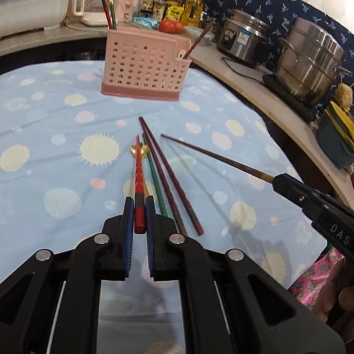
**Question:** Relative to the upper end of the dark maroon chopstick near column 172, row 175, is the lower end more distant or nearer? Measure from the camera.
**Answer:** Nearer.

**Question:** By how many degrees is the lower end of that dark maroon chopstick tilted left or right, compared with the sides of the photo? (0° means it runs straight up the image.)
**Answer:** Right by 28 deg.

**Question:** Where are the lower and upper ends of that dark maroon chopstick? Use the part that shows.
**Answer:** column 202, row 234 and column 140, row 116

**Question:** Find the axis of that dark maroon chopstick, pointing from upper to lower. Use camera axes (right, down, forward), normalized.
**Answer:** x=0.43, y=0.80, z=-0.43

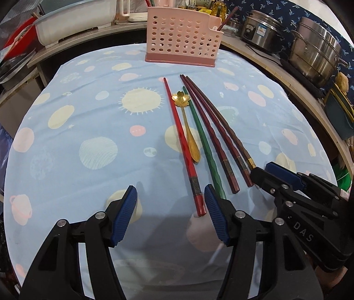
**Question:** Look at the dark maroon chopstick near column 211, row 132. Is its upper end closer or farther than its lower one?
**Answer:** Farther.

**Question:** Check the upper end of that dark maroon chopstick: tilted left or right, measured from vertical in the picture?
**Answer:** Left.

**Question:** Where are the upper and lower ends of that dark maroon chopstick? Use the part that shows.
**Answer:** column 180, row 75 and column 236, row 193

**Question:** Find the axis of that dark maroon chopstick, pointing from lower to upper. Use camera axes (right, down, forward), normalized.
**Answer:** x=-0.23, y=-0.82, z=0.52

